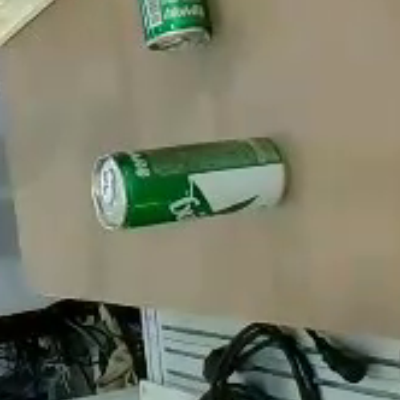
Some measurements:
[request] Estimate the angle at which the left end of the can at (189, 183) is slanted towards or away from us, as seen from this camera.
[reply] 27 degrees towards us
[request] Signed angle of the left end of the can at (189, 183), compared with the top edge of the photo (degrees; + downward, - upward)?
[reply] 7
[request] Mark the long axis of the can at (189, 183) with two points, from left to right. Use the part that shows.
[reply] (92, 195) and (286, 170)
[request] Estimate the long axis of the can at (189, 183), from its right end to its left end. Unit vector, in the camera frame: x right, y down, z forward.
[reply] [-0.88, 0.12, -0.46]
